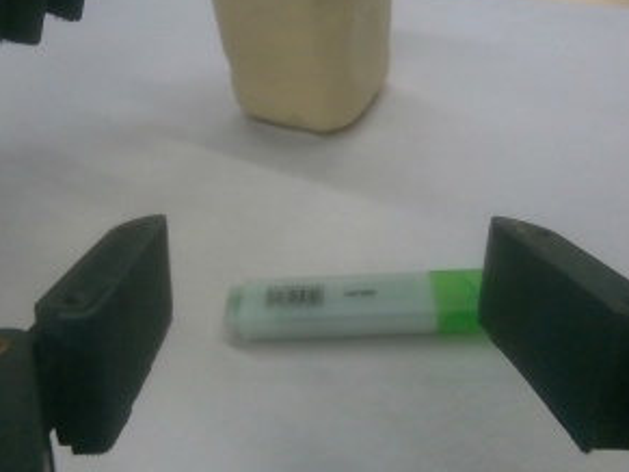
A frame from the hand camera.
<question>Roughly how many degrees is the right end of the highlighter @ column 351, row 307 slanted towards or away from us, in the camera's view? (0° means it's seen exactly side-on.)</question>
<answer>0°</answer>
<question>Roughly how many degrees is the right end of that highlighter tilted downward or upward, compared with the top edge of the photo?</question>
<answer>4° up</answer>
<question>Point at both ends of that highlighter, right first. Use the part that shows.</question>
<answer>column 484, row 297 and column 225, row 316</answer>
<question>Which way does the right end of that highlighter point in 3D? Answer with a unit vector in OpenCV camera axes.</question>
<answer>x=0.99, y=-0.09, z=-0.06</answer>
